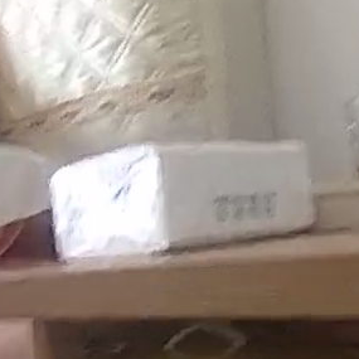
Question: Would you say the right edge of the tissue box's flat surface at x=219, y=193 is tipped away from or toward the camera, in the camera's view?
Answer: away

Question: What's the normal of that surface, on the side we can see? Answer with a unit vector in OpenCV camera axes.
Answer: (0.71, -0.14, -0.69)

